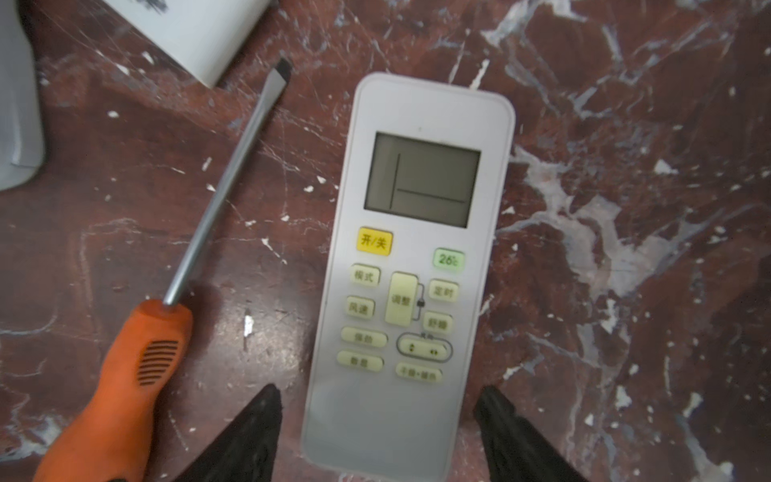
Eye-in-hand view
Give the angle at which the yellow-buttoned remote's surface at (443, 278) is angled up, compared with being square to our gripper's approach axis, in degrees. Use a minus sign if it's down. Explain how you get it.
Normal (right, down, forward): x=-0.05, y=0.06, z=-1.00
Fingers: x=-0.04, y=-0.44, z=0.89
Result: 23
